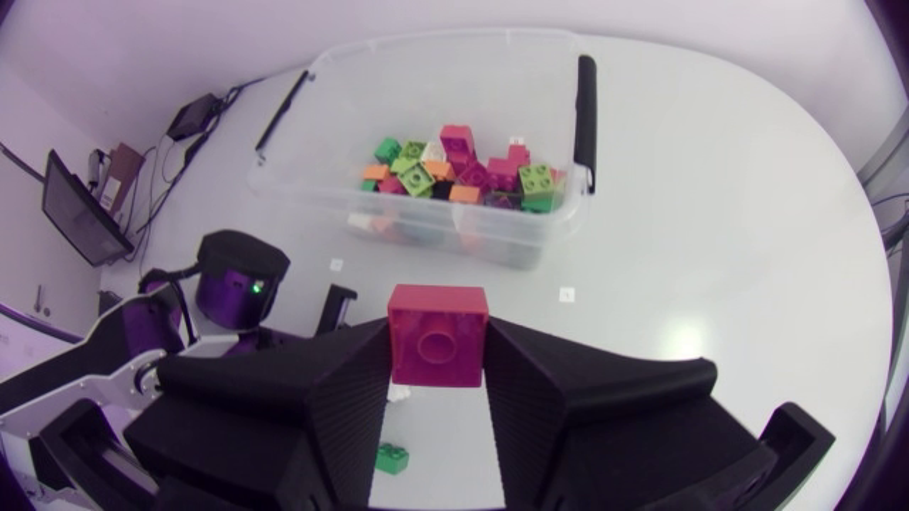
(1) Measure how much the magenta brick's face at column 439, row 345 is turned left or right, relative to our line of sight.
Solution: left by 3 degrees
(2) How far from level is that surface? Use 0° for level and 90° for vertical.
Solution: 34 degrees
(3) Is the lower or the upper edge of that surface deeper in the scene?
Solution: lower
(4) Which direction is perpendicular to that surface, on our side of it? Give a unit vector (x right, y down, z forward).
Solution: [-0.01, 0.21, -0.98]
